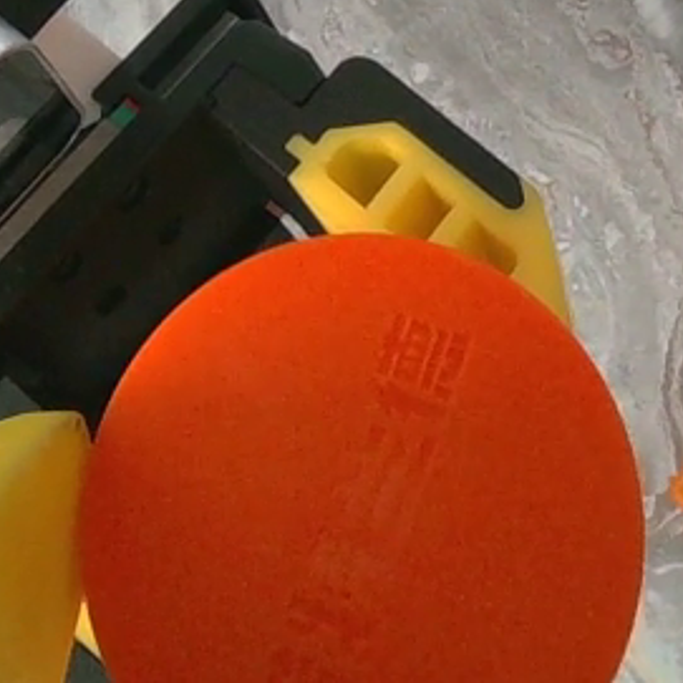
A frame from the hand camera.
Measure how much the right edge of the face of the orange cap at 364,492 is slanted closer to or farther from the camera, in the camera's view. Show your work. Normal (right, down, forward): x=-0.05, y=-0.04, z=-1.00
Result: 1° closer
